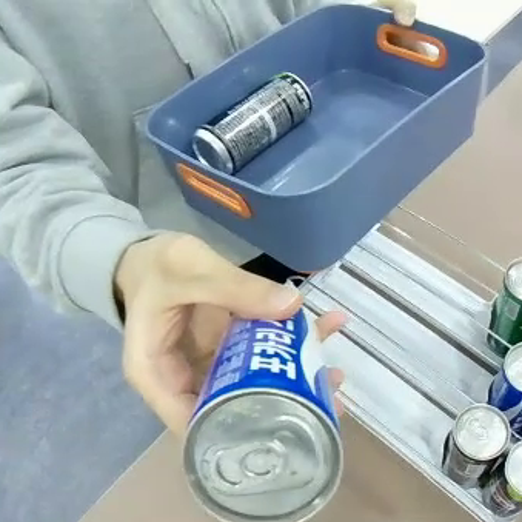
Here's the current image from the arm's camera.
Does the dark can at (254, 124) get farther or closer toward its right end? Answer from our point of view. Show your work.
Ends: right (307, 86); left (202, 163)
Axis, left to right (right, down, forward): [0.68, -0.62, 0.38]
Result: farther
